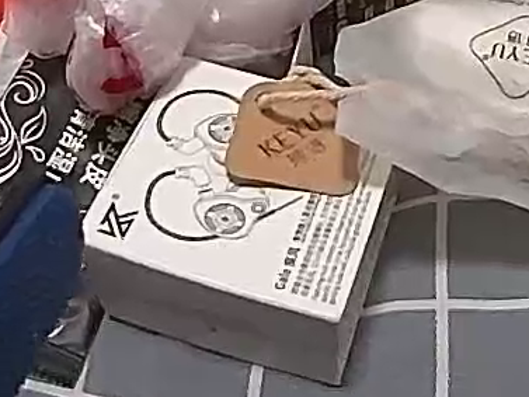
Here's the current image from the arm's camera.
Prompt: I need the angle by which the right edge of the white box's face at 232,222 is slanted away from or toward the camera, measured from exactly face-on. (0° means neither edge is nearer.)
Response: toward the camera by 5 degrees

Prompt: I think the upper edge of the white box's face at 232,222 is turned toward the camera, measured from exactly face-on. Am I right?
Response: no

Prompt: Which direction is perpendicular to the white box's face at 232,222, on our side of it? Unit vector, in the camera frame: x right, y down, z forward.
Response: (-0.05, -0.59, -0.81)

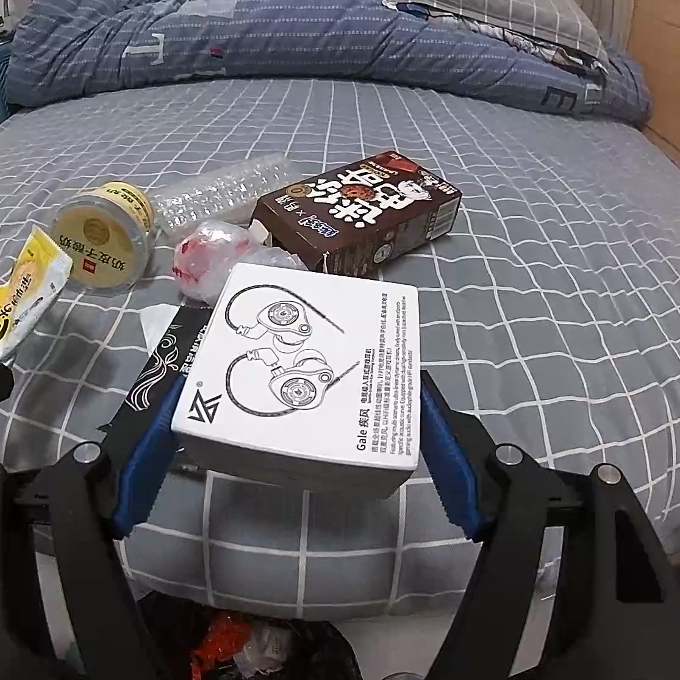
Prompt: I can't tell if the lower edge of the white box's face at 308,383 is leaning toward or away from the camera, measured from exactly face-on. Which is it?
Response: toward the camera

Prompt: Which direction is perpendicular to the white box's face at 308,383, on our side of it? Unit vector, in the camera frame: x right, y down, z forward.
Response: (0.10, -0.57, -0.82)

